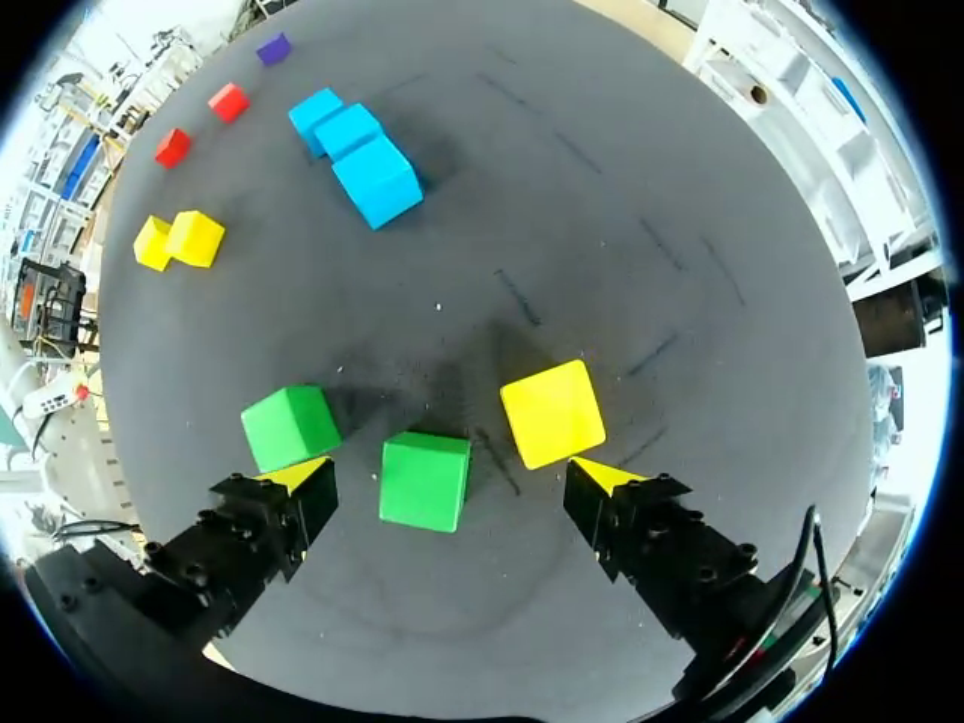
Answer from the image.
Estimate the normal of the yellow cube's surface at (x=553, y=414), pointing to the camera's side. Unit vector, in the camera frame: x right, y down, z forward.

[-0.05, -0.06, -1.00]

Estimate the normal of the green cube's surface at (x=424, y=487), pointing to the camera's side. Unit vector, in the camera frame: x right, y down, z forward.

[-0.03, -0.07, -1.00]

